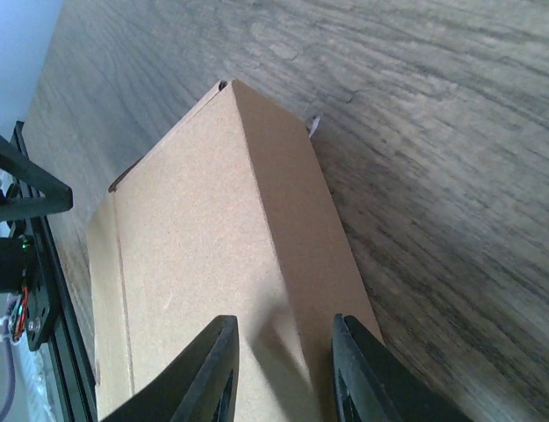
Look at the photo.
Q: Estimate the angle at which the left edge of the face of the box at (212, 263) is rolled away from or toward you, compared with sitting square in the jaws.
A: Away by 39 deg.
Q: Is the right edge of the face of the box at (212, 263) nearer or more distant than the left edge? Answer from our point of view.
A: Nearer.
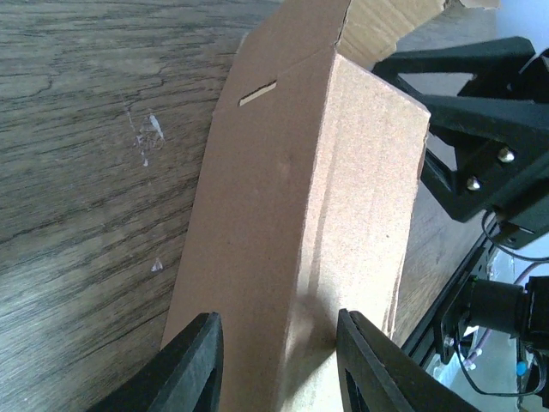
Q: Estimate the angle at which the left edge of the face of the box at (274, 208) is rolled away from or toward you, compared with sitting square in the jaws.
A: Away by 53 deg.
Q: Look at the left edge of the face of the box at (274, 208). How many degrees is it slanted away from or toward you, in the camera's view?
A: Away by 56 deg.
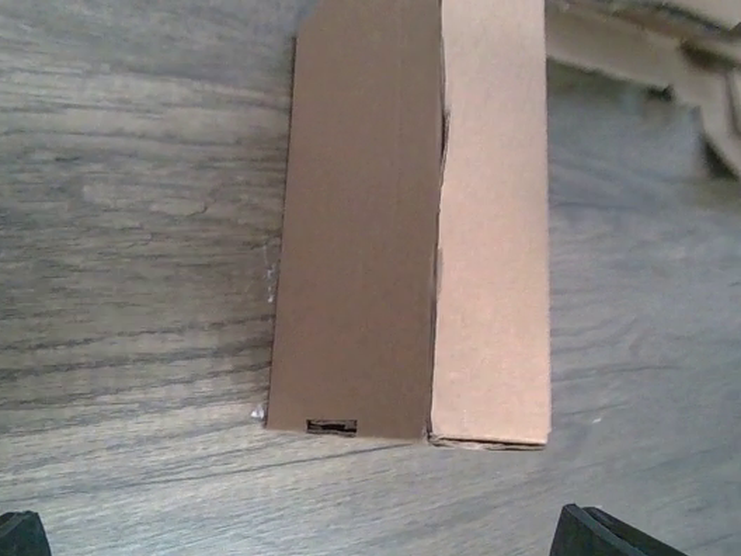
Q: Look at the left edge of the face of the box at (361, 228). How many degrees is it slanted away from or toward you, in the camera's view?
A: Away by 56 deg.
